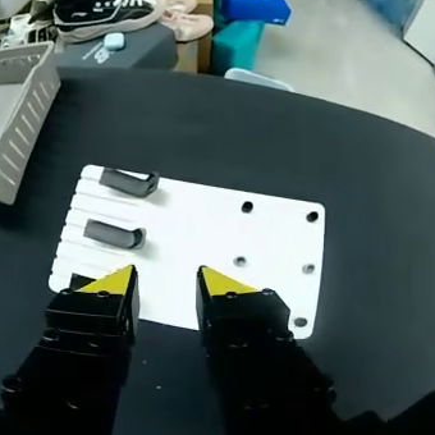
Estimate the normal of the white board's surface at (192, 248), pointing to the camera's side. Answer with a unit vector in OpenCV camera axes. (0.11, -0.25, -0.96)
